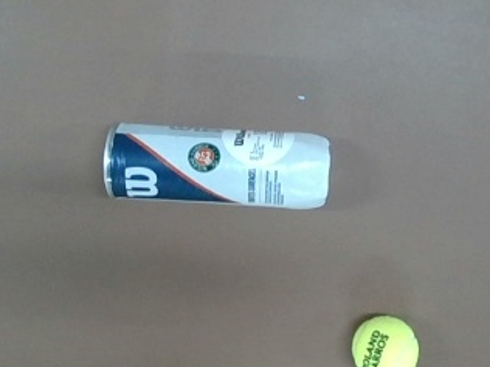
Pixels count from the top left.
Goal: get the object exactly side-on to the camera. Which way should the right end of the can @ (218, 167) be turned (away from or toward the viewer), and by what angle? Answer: Turn it away from the viewer by 6°.
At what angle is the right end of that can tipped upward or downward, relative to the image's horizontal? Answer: Downward by 2°.
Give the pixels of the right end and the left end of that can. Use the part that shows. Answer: (329, 171) and (105, 162)
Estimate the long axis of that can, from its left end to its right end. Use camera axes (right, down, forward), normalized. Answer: x=1.00, y=0.04, z=-0.05
